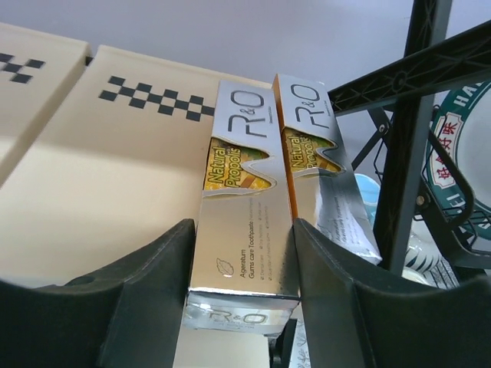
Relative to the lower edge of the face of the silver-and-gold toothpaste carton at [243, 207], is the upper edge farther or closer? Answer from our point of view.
farther

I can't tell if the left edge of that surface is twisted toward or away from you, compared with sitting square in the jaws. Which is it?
toward me

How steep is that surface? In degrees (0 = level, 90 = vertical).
4 degrees

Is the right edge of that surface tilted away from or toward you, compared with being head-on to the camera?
away from me

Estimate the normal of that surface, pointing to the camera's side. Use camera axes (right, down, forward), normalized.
[0.20, -0.69, -0.70]

